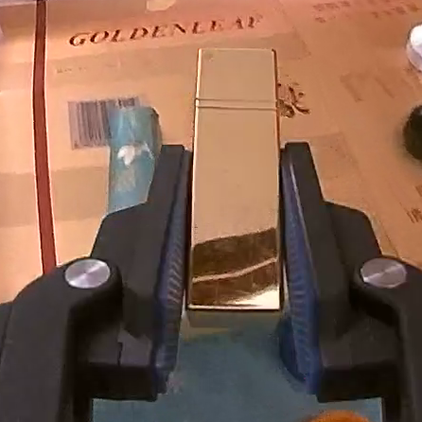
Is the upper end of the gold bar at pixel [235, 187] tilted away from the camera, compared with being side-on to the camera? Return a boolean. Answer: true
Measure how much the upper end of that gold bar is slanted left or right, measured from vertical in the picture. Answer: 0 degrees
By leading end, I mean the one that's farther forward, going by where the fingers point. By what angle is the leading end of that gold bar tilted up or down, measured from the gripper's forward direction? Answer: 37 degrees up
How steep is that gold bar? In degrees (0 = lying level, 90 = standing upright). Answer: 14 degrees
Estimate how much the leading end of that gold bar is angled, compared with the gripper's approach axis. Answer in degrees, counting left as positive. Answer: 0
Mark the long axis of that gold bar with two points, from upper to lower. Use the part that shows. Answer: [234, 47] and [236, 326]
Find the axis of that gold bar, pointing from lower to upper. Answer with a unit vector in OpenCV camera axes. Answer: x=0.01, y=-0.95, z=0.31
